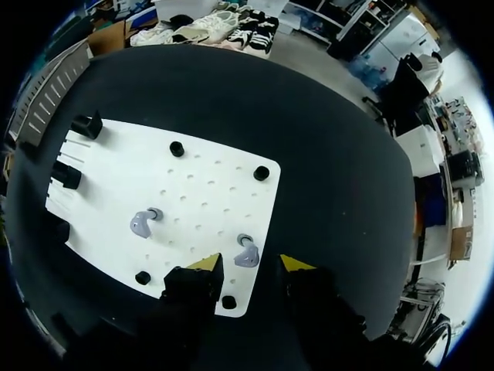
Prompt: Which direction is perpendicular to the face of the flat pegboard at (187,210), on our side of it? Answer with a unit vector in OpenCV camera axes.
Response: [0.20, -0.21, -0.96]

